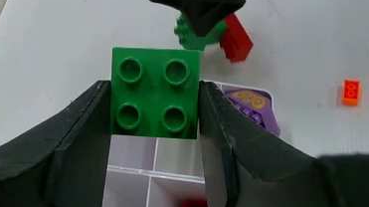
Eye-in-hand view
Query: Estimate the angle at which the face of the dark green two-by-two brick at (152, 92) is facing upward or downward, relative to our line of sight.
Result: 1° down
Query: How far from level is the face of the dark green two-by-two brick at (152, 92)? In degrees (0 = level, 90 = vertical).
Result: 30°
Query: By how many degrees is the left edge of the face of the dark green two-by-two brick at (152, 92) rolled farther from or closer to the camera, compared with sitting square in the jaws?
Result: 4° farther
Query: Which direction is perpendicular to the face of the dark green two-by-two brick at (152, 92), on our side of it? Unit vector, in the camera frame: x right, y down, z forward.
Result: (-0.04, 0.05, -1.00)
